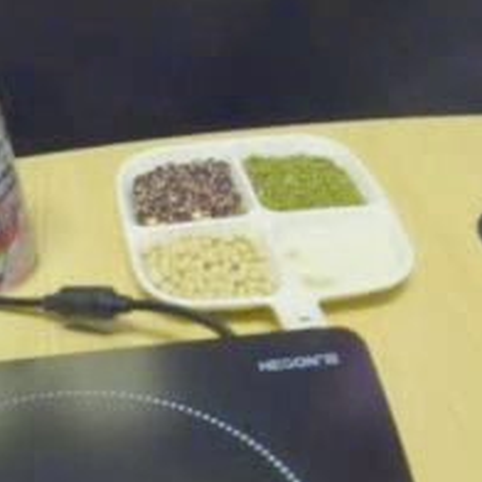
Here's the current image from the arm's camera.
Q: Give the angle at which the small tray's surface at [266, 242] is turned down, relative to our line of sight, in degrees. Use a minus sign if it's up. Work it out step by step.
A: Normal (right, down, forward): [-0.06, -0.77, -0.63]
Result: -51
